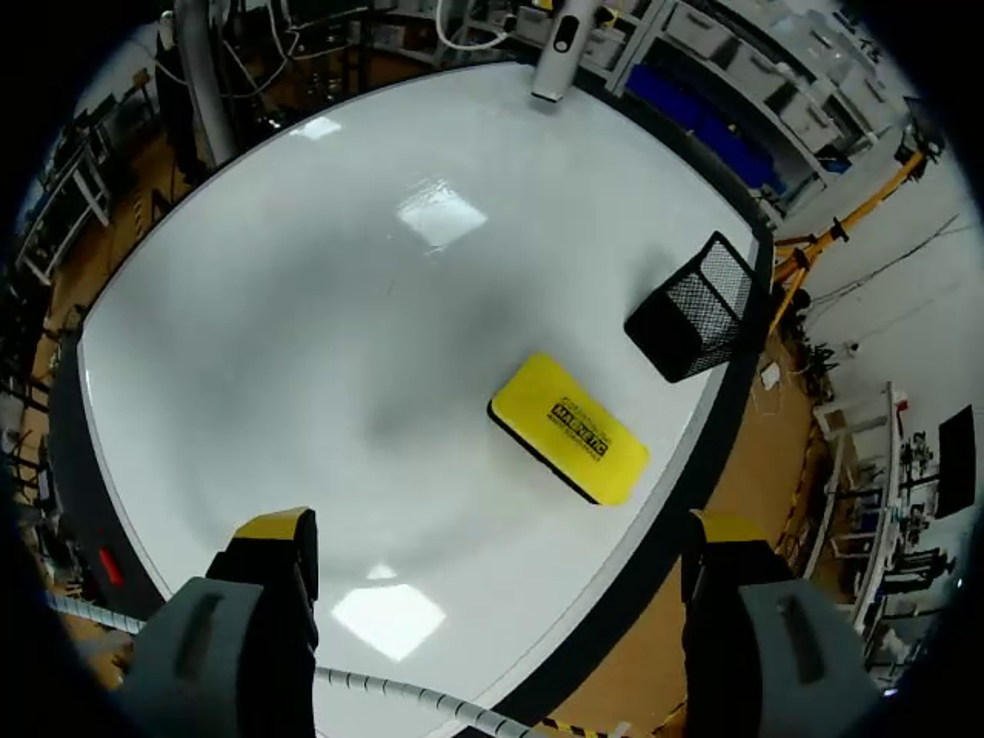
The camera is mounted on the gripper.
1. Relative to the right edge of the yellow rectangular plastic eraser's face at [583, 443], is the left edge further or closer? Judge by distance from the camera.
closer
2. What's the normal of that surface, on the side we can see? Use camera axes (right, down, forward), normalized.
(0.15, -0.28, -0.95)
